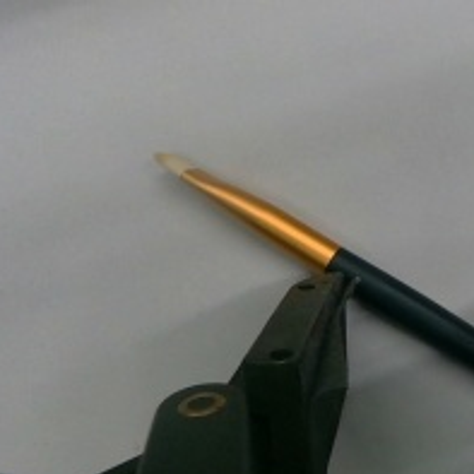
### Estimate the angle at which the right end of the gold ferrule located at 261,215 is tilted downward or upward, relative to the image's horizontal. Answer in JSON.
{"direction": "down", "degrees": 32}

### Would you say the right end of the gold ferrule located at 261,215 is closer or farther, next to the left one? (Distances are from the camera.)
closer

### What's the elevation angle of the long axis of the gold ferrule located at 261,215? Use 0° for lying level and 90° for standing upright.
1°

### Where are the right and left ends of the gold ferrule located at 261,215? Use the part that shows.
331,258 and 185,168

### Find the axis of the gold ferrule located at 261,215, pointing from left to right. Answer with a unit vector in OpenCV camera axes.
[0.79, 0.50, -0.35]

